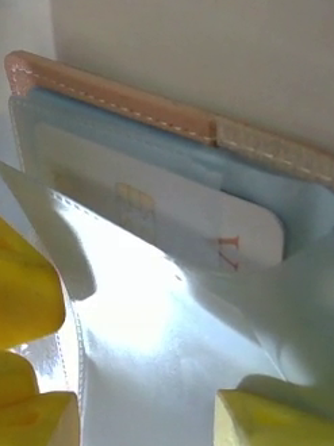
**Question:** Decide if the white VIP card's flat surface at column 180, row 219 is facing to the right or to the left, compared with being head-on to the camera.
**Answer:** to the left

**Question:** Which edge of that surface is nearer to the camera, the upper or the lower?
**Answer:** the upper edge

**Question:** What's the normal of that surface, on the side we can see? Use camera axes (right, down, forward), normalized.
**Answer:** [-0.75, 0.38, -0.55]

